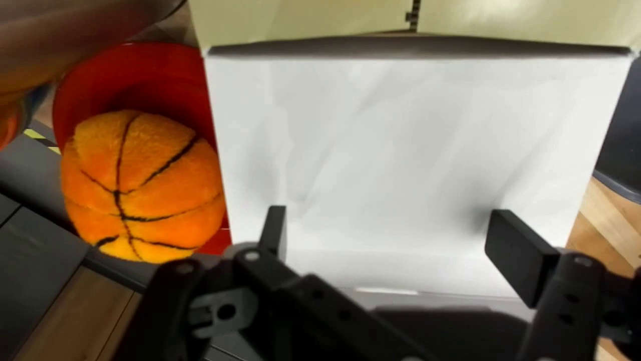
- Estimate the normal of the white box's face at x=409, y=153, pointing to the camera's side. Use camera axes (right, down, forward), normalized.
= [-0.08, 0.47, -0.88]
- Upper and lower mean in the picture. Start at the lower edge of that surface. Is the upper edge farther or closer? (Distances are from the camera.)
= Closer.
